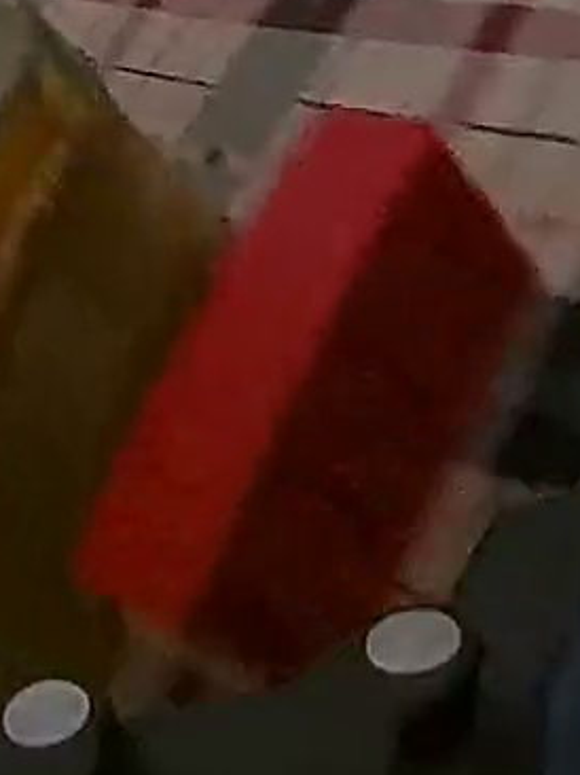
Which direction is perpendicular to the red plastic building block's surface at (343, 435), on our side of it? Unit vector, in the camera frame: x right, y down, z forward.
x=0.70, y=0.23, z=-0.68
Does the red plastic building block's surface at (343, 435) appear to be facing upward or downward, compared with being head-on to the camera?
down
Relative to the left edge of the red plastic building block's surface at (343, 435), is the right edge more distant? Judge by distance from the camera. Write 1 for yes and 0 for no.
1
